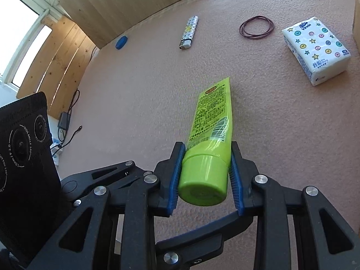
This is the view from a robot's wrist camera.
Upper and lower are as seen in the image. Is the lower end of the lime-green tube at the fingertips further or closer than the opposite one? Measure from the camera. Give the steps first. Ends: lower (200, 205); upper (219, 76)
Axis, upper to lower (right, down, forward): [-0.24, 0.61, -0.75]
Result: closer
